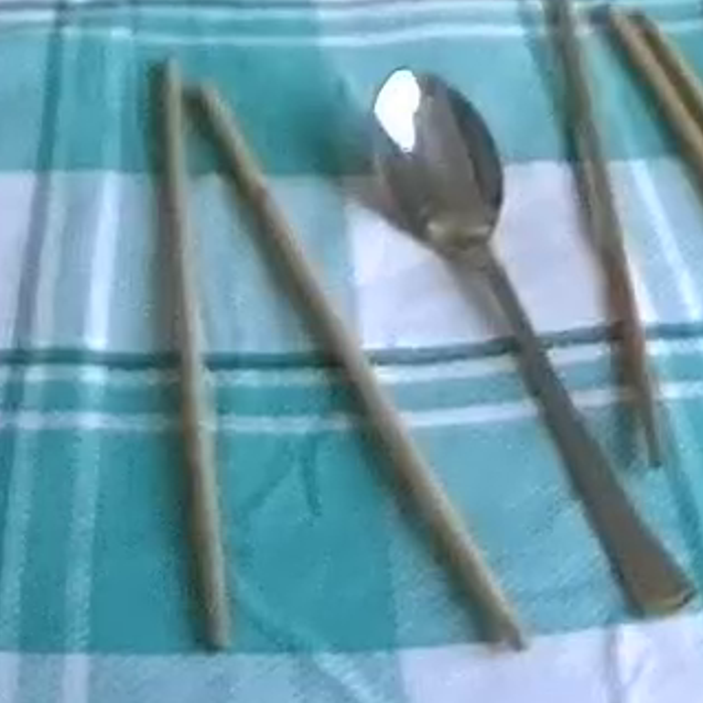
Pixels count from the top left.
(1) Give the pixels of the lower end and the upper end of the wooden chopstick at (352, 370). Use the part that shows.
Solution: (516, 650) and (193, 83)
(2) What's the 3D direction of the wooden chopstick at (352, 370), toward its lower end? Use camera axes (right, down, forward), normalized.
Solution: (0.40, 0.71, -0.58)
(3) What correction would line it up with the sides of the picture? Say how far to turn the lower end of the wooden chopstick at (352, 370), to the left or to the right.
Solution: turn it left by 30°
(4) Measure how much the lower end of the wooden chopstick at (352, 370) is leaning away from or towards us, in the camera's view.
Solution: towards by 37°
